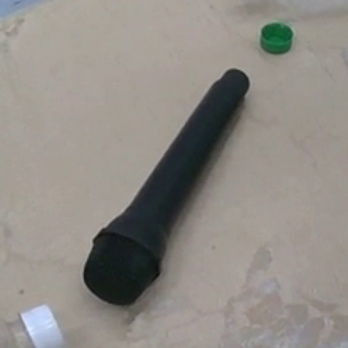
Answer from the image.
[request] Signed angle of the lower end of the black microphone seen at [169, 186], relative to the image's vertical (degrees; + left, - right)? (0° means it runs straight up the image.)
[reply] 31
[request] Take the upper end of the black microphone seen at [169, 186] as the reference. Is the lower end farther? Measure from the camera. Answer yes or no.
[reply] no
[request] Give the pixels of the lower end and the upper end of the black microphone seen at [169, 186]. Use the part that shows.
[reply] [100, 298] and [240, 70]
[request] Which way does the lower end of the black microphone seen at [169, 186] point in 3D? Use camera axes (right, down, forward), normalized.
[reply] (-0.40, 0.63, -0.66)
